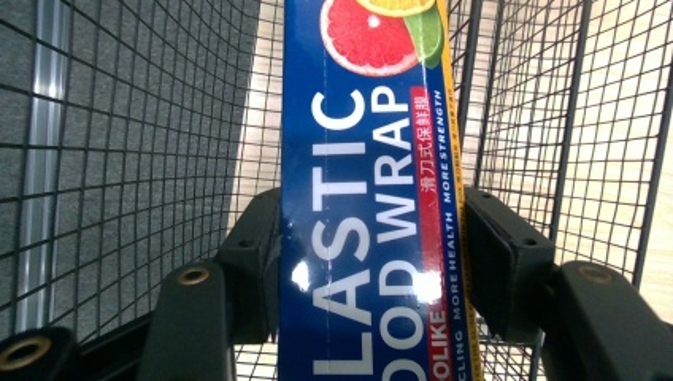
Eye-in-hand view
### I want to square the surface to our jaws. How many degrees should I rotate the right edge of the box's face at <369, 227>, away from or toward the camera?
turn it away from the camera by 5°

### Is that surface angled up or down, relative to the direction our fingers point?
up

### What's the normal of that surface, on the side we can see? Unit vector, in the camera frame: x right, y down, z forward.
(-0.09, -0.13, -0.99)

